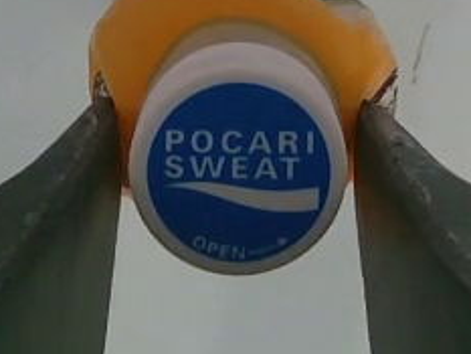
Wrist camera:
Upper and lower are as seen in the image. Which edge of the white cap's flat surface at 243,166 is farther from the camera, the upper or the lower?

The lower edge

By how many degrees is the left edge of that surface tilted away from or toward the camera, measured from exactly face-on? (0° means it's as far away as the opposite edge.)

0 degrees

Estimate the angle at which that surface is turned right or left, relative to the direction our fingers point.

1 degree right

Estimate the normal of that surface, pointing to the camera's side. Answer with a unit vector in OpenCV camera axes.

x=-0.01, y=0.38, z=-0.92

